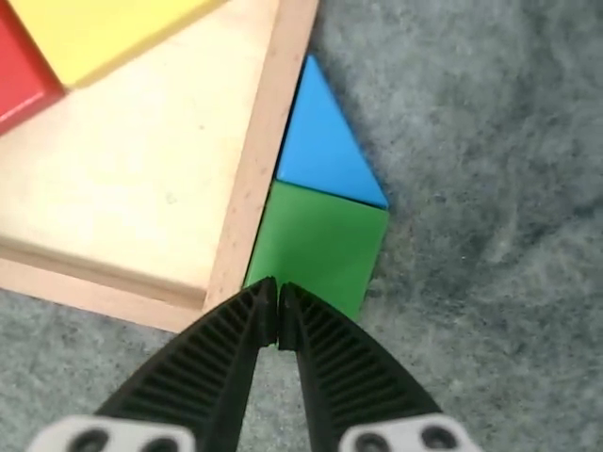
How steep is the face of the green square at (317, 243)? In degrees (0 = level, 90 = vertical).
1°
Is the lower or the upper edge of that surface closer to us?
upper
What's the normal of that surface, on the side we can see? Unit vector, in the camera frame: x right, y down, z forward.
[-0.02, 0.20, -0.98]
